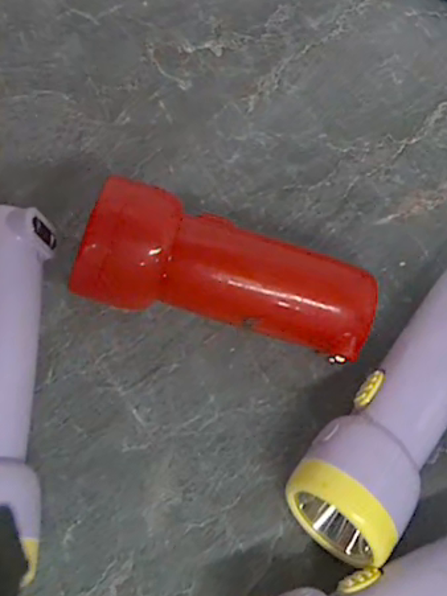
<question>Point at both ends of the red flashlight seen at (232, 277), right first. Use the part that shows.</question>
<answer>(373, 321) and (84, 230)</answer>
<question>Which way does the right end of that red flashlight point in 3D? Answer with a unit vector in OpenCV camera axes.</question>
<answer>(0.94, 0.30, 0.15)</answer>
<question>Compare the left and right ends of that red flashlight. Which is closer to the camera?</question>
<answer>left</answer>
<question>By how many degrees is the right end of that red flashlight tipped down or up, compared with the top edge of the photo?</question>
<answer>down by 17 deg</answer>
